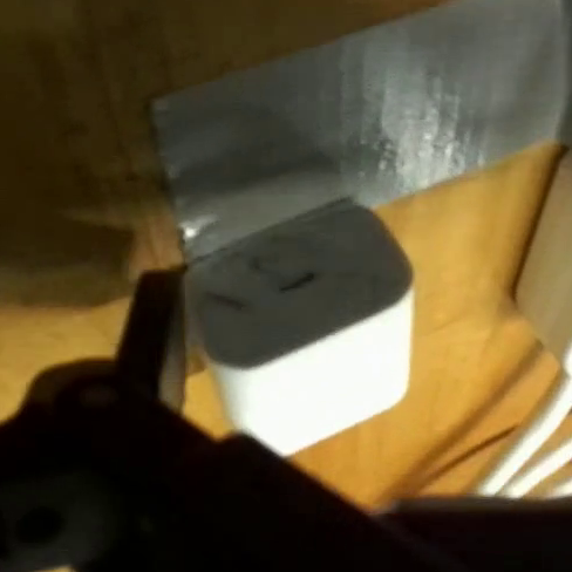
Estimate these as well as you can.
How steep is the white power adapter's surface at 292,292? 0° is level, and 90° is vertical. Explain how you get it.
Normal (right, down, forward): x=-0.11, y=-0.58, z=-0.81
Up: x=0.42, y=0.73, z=-0.54
Result: 88°.
